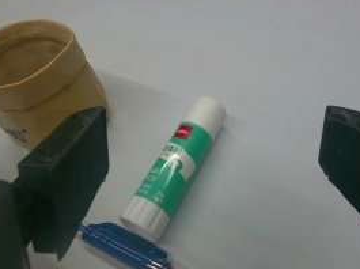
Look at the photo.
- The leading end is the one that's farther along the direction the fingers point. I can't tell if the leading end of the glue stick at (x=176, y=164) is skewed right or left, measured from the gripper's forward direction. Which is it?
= Right
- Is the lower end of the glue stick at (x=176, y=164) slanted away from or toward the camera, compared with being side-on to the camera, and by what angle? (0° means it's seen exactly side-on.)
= 25 degrees toward the camera
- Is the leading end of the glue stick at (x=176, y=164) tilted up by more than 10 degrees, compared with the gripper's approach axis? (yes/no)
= Yes
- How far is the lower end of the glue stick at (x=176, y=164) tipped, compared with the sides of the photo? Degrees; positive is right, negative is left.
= -30
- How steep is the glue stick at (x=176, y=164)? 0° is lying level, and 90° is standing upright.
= 0 degrees
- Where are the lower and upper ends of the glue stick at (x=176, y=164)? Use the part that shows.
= (x=136, y=234) and (x=213, y=99)
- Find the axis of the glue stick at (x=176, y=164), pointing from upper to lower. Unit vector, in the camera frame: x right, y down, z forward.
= x=-0.45, y=0.75, z=-0.48
